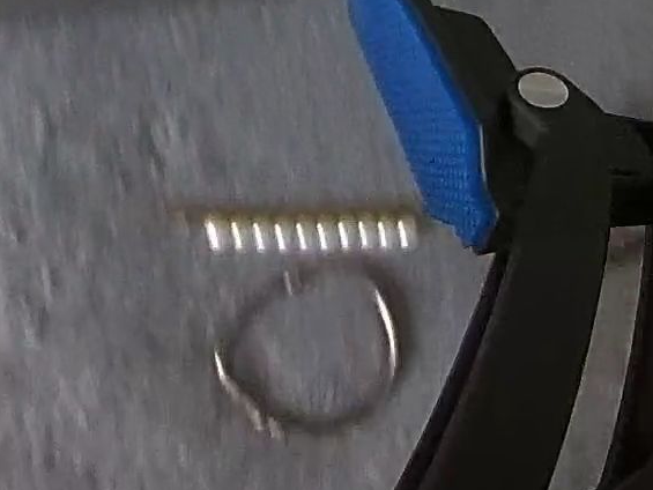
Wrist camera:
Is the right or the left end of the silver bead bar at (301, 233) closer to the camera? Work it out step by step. Ends: right (428, 230); left (173, 227)
Axis, left to right (right, down, forward): (0.94, 0.03, 0.35)
Result: left
